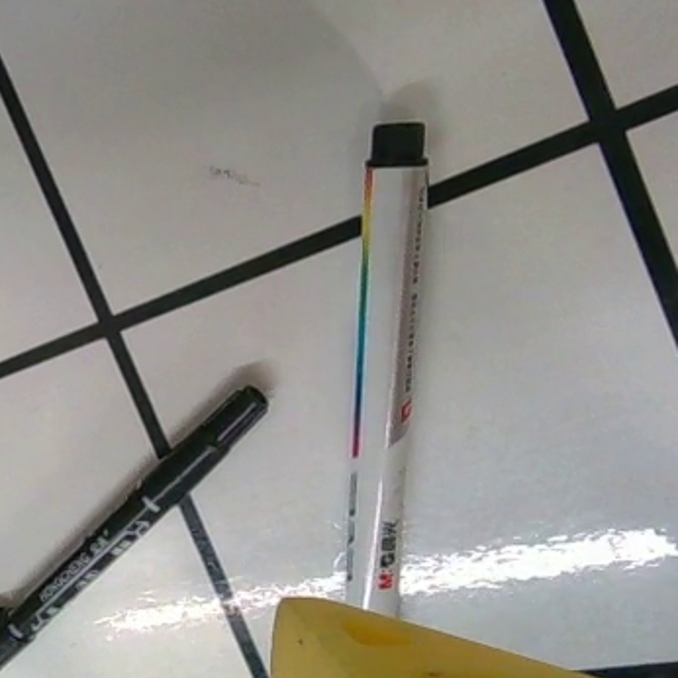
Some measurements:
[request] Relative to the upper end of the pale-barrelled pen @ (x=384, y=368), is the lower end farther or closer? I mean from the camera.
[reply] farther
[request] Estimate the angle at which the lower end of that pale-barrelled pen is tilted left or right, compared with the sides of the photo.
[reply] 4° left
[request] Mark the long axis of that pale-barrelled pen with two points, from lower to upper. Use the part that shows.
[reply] (x=368, y=611) and (x=399, y=123)
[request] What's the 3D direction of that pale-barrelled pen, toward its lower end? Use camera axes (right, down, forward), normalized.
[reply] [-0.04, 0.97, 0.25]
